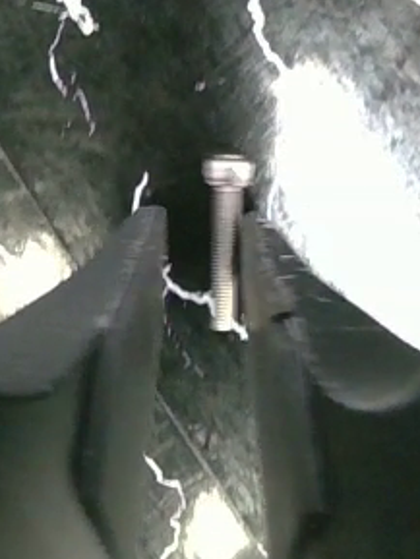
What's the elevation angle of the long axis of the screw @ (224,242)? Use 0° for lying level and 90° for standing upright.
4°
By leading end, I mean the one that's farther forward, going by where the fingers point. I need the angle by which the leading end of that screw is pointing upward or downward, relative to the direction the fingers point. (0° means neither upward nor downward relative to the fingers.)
51° upward
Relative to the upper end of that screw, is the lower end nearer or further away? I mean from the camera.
further away
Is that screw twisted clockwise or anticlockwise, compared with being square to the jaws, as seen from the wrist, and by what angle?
2° clockwise
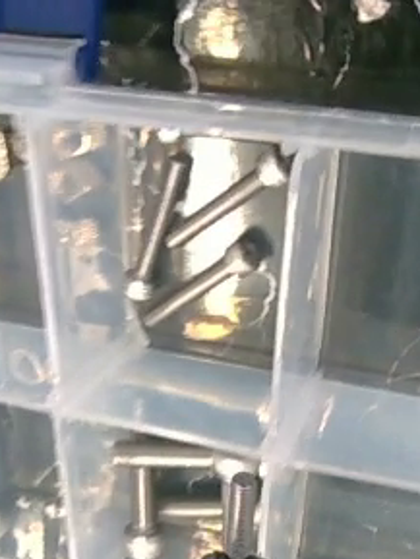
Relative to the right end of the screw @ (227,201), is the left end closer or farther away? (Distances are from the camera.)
farther away
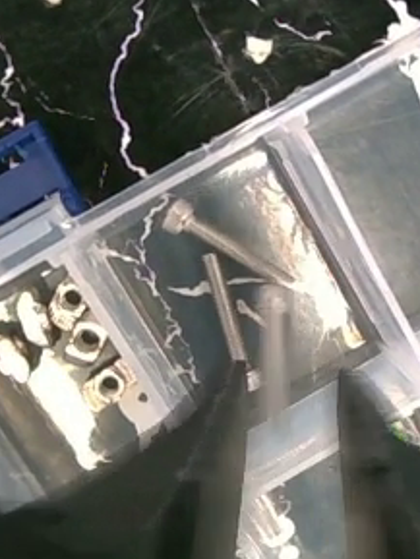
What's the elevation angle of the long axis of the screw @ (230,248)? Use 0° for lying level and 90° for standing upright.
2°
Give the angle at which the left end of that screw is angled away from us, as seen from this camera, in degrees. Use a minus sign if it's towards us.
-7
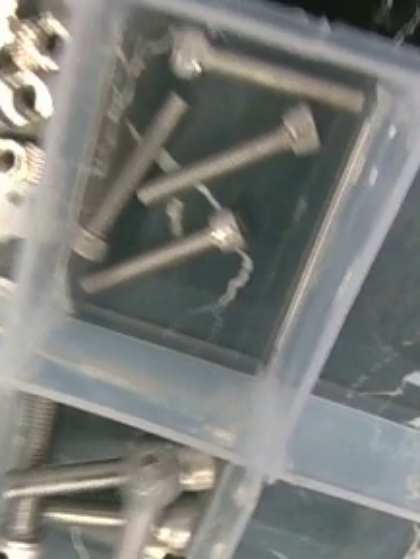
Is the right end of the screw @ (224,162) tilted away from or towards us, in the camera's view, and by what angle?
6° towards us
